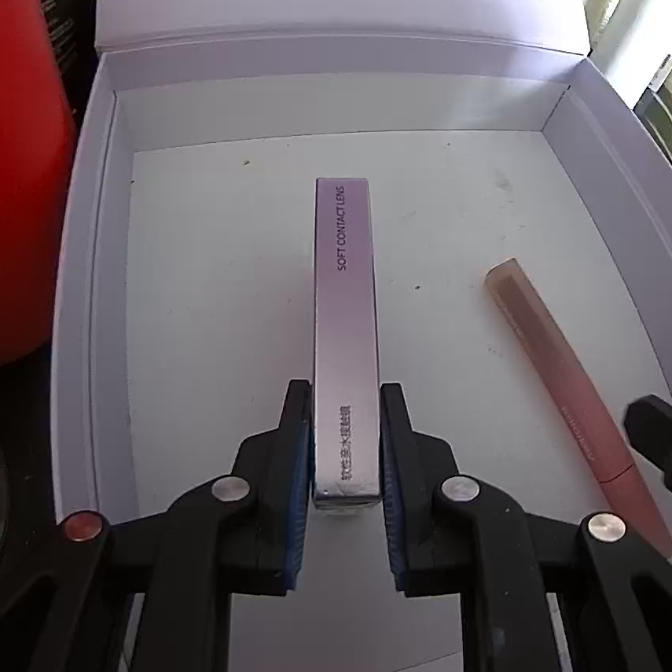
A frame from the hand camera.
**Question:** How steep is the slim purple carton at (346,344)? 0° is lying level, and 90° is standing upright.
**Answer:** 2 degrees.

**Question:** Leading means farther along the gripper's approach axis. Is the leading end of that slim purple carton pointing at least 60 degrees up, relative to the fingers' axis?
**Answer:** No.

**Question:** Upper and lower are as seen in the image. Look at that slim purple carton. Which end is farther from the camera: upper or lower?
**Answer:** The upper end.

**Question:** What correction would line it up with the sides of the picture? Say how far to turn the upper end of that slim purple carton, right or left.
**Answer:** Turn it right by 1 degree.

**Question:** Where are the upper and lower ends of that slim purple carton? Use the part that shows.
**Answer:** (343,178) and (348,509)

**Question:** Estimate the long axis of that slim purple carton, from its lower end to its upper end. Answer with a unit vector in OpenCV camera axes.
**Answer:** [0.00, -0.91, 0.42]

